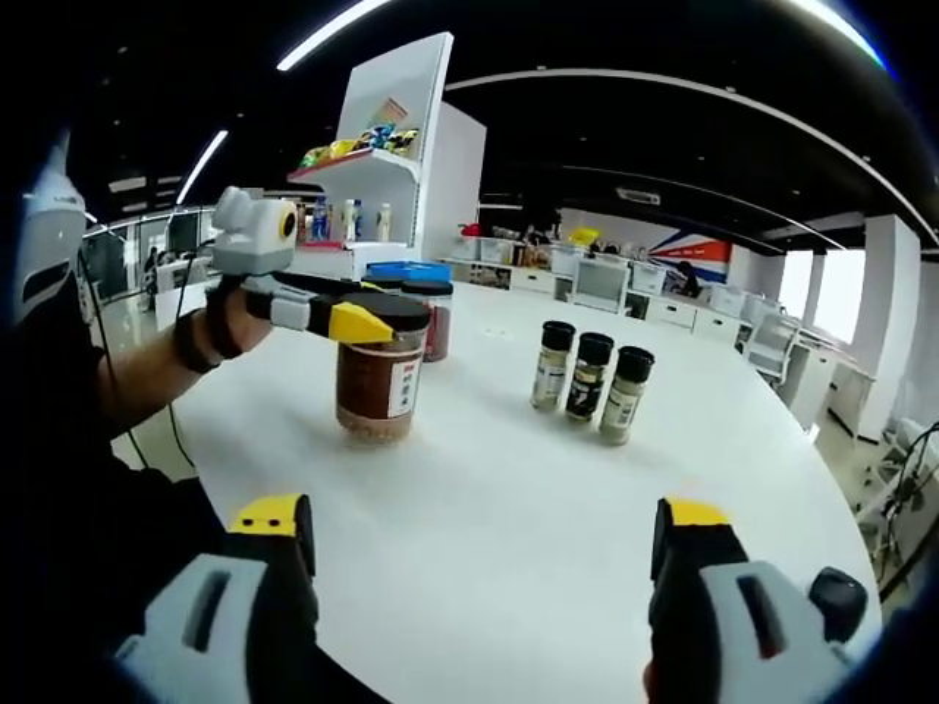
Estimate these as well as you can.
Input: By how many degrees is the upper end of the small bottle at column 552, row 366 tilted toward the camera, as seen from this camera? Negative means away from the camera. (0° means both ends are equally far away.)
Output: 21
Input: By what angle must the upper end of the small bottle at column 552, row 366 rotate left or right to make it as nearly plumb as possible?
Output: 0 degrees
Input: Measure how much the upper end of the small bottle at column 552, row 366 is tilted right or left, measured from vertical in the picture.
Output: right by 12 degrees
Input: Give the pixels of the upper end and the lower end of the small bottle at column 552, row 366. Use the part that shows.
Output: column 561, row 322 and column 542, row 410
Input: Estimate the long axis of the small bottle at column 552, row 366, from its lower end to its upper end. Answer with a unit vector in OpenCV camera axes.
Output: [0.10, -0.94, -0.34]
